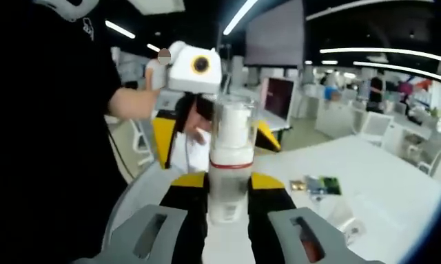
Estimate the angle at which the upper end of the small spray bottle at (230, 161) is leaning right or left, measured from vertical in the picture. right by 6 degrees
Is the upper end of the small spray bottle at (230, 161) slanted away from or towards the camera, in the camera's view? towards
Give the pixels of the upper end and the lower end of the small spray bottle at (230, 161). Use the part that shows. (236, 95) and (223, 224)
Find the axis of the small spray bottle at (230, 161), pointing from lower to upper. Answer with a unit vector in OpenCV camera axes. x=0.06, y=-0.93, z=-0.37
